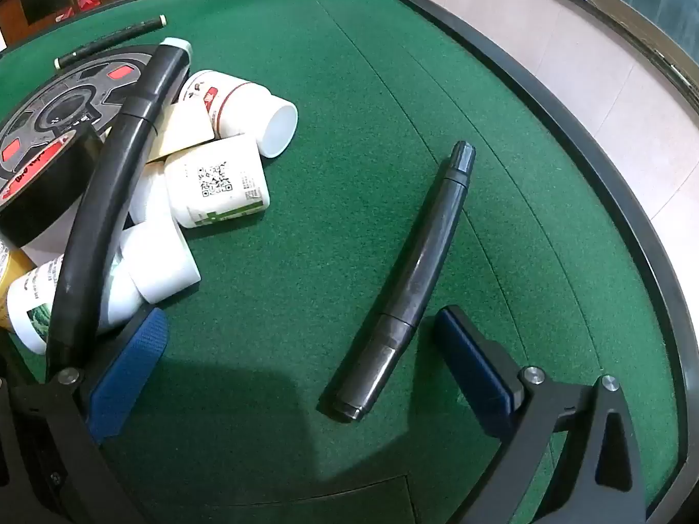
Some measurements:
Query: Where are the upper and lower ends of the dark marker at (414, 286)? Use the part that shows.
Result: (468, 142) and (342, 420)
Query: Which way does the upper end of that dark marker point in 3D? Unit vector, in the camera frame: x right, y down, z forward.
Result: x=0.46, y=-0.77, z=0.44
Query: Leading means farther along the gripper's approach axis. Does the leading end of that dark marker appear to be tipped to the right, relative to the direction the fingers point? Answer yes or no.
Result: yes
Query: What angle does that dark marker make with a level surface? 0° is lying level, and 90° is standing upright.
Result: 2°
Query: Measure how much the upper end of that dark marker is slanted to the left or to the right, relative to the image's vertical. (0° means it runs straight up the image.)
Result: 24° right
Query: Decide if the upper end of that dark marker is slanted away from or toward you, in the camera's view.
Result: away
